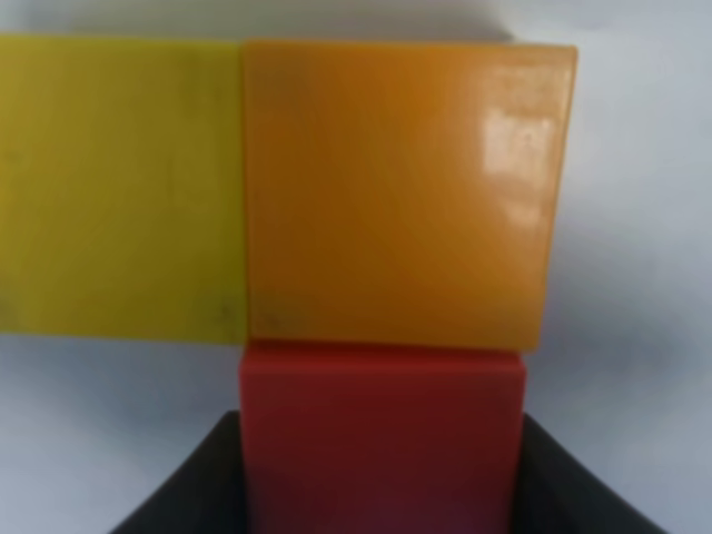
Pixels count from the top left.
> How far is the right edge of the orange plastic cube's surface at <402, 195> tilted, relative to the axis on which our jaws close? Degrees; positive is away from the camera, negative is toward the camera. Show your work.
Normal (right, down, forward): (-0.03, 0.30, -0.95)
Line between the fingertips: (1.00, -0.01, -0.01)
Result: -2
